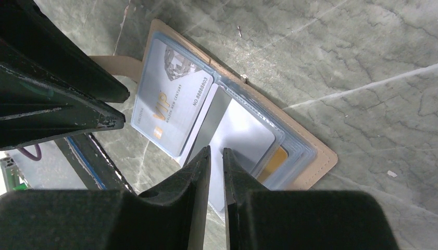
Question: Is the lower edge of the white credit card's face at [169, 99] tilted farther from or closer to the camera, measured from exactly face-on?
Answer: farther

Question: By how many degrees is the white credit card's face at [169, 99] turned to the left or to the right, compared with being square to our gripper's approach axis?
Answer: 30 degrees left

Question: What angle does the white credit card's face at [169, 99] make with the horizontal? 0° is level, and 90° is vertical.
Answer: 5 degrees

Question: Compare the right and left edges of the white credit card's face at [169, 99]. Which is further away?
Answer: left

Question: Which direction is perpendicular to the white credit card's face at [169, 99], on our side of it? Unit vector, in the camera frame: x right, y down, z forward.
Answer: [-0.49, 0.36, -0.80]

